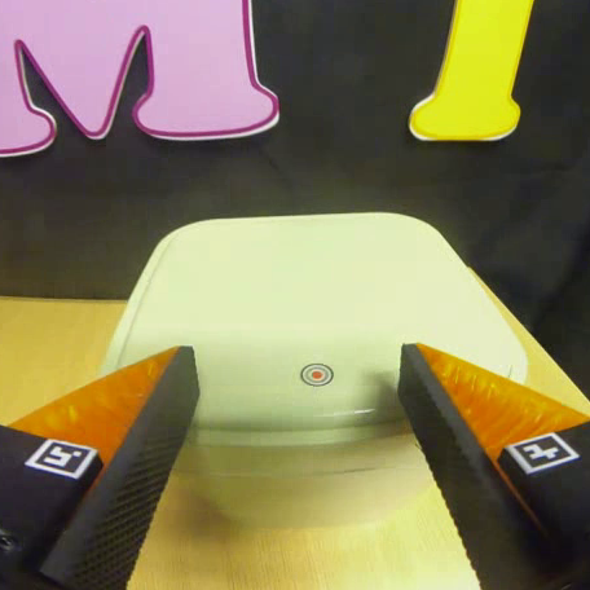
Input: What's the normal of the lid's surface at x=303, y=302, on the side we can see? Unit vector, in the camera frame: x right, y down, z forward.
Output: (0.00, -0.77, -0.63)
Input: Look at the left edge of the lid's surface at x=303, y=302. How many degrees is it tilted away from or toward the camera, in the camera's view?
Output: toward by 1 degree
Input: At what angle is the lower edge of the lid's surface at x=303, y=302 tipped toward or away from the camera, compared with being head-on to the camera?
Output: toward by 50 degrees
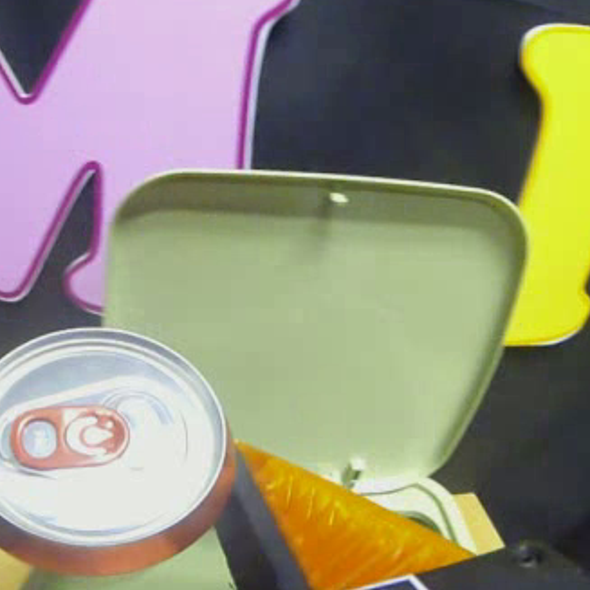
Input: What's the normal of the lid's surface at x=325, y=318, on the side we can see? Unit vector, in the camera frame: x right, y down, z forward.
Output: (0.11, 0.39, -0.91)
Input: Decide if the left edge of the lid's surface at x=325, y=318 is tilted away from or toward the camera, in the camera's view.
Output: toward
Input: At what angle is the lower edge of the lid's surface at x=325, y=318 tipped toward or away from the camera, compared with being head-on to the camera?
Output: away by 26 degrees
